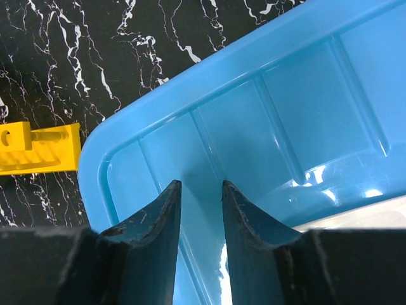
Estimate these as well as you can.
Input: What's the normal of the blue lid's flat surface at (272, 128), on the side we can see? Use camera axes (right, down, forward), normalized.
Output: (-0.30, 0.11, -0.95)
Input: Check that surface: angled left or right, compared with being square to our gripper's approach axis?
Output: left
